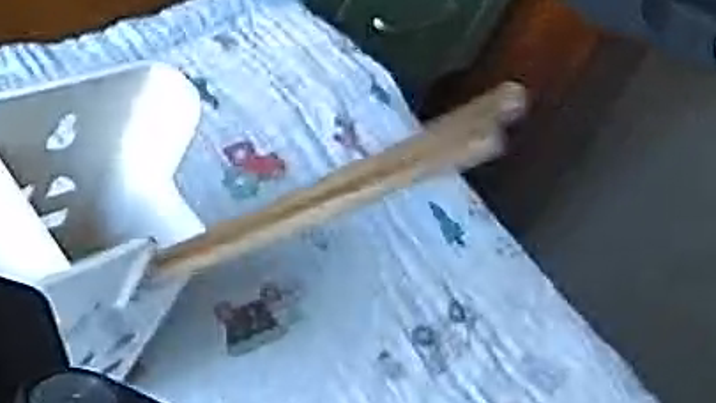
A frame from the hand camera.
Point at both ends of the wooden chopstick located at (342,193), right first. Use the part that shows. (530,105) and (148,271)
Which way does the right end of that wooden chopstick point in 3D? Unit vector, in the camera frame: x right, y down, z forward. [0.77, -0.30, -0.57]
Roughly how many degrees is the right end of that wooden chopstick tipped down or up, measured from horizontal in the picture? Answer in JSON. {"direction": "up", "degrees": 23}
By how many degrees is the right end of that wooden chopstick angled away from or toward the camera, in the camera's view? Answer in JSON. {"direction": "toward", "degrees": 37}
